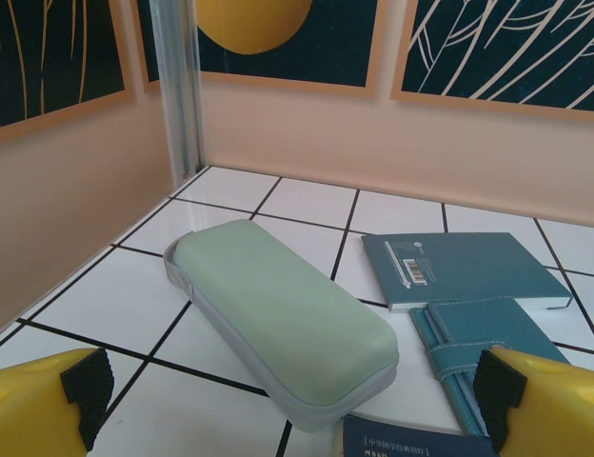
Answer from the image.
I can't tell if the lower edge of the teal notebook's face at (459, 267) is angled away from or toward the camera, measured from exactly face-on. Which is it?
Toward the camera.

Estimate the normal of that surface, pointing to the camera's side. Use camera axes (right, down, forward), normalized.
(0.03, -0.85, -0.53)

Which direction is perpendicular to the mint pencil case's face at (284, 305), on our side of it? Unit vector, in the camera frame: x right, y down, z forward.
(0.09, -0.85, -0.52)

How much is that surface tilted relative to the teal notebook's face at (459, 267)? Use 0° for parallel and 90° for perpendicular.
3°.

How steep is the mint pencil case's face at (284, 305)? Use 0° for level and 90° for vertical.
3°.

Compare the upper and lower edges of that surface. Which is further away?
The upper edge.

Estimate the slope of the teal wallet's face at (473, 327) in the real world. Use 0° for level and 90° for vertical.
4°.

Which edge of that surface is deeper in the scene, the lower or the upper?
The upper edge.

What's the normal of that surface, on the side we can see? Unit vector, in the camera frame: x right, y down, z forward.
(0.02, -0.88, -0.48)

